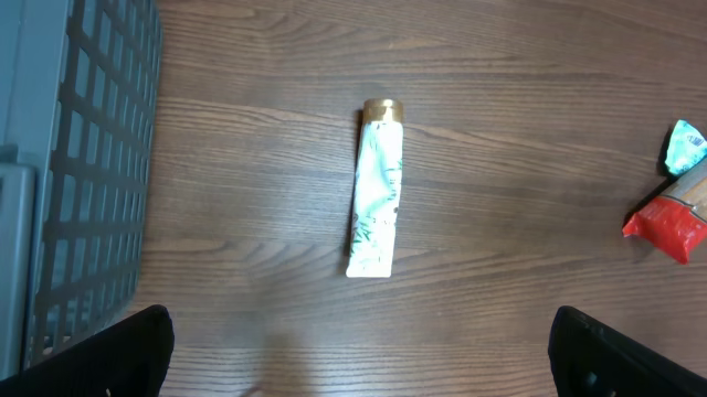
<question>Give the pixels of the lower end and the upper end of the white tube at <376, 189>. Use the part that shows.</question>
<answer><371, 279> and <381, 99></answer>
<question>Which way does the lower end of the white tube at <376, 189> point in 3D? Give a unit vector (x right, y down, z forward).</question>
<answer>(-0.06, 1.00, -0.07)</answer>
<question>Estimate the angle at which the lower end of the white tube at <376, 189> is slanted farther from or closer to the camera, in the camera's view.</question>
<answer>Closer to the camera by 6°.</answer>
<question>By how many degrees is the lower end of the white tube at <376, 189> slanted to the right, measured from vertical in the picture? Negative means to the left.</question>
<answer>-3</answer>
